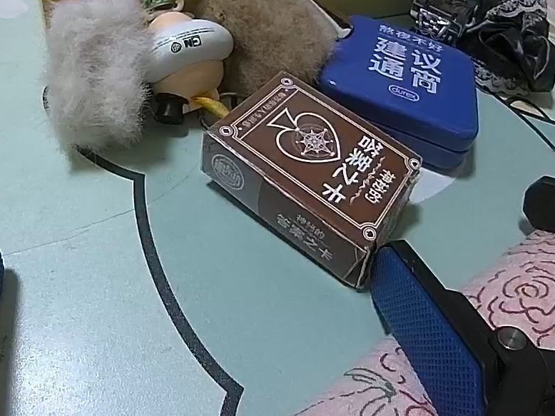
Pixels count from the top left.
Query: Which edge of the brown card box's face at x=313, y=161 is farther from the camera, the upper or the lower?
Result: The upper edge.
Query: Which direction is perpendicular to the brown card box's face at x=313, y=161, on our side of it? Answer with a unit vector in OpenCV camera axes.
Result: [0.14, -0.48, -0.87]
